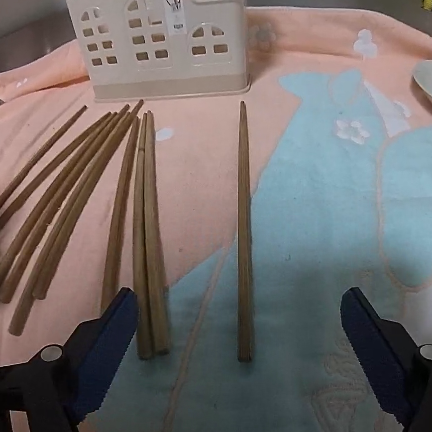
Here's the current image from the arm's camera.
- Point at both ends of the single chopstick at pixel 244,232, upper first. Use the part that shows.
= 242,101 and 245,362
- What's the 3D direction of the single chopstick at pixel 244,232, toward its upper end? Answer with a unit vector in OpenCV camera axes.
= (0.05, -0.75, 0.66)
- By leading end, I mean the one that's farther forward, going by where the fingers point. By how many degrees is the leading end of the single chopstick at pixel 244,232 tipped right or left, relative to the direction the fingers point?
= 0 degrees
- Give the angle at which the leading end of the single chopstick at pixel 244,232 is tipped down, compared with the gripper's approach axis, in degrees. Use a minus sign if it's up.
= -33
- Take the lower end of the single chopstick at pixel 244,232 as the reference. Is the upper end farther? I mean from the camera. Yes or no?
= Yes
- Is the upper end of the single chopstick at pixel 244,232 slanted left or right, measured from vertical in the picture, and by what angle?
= Left by 1 degree
